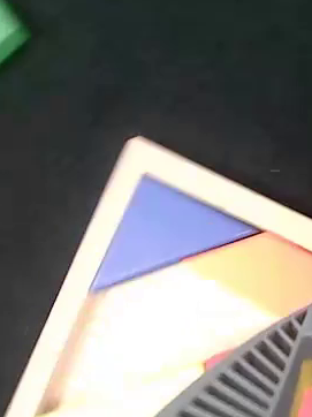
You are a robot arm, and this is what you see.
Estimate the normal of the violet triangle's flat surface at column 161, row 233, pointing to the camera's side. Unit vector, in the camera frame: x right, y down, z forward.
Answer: x=-0.45, y=-0.04, z=-0.89
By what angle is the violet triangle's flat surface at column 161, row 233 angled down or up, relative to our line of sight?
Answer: 0 degrees
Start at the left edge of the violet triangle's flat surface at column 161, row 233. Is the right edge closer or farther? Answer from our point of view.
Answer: Closer
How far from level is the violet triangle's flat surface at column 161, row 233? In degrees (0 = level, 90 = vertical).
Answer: 2 degrees
